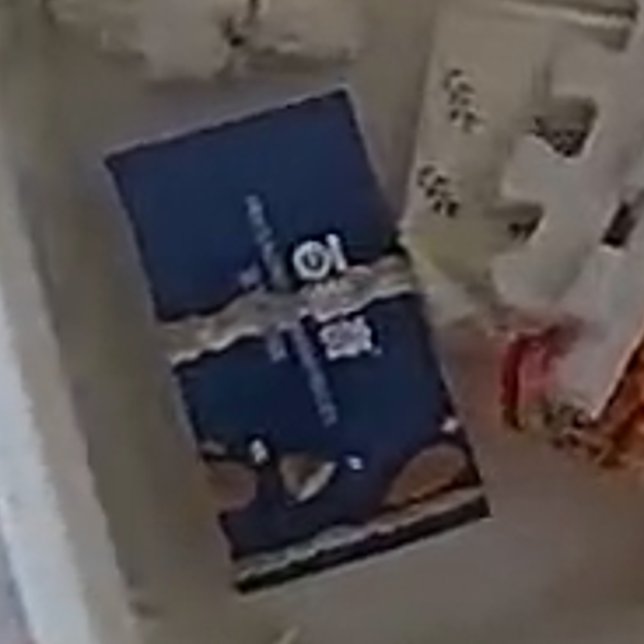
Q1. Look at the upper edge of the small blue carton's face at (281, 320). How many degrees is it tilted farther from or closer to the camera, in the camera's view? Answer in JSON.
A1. {"direction": "none", "degrees": 0}

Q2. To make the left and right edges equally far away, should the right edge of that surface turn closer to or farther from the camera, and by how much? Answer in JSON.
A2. {"turn": "closer", "degrees": 6}

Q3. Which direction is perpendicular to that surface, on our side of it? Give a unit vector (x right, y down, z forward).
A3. x=0.12, y=0.00, z=-0.99

